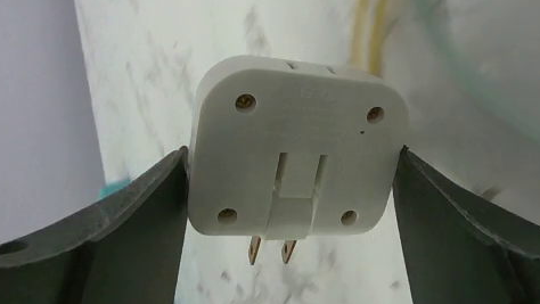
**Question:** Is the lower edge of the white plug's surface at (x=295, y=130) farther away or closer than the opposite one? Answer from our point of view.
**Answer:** farther away

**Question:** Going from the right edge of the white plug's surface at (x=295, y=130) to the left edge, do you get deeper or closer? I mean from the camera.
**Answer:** closer

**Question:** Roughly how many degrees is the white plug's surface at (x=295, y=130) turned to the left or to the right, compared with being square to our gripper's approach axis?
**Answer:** 14° right

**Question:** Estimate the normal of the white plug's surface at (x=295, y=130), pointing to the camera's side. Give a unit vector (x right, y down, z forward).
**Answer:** (0.16, 0.45, -0.88)

